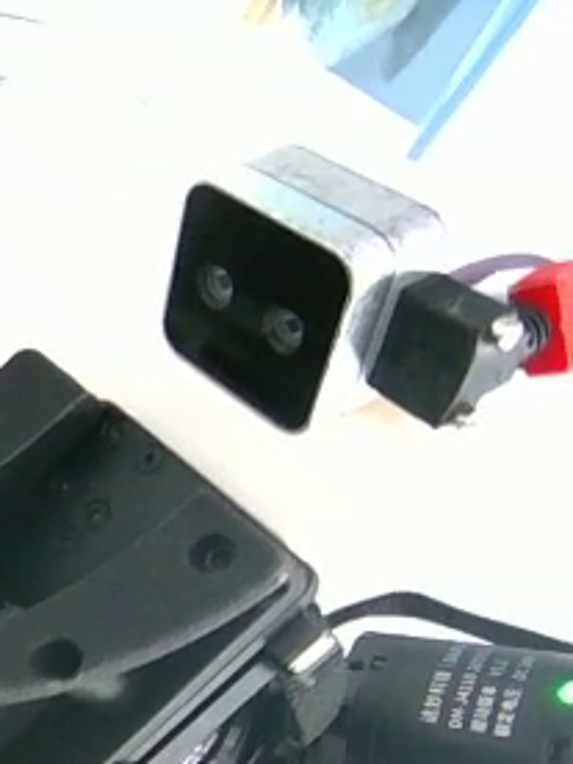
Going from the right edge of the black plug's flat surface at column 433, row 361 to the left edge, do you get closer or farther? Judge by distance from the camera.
Farther

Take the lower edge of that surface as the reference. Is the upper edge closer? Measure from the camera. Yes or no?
Yes

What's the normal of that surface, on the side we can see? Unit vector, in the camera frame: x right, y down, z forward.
[-0.55, 0.45, -0.70]

